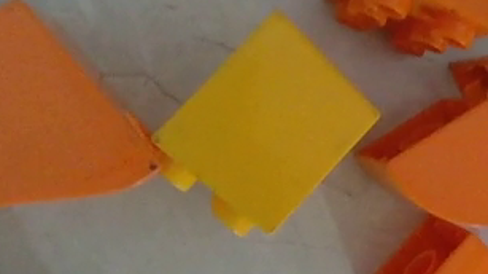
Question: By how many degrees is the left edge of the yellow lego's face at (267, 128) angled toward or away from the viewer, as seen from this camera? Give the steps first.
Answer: Normal (right, down, forward): x=0.06, y=0.05, z=-1.00
Result: toward by 5°

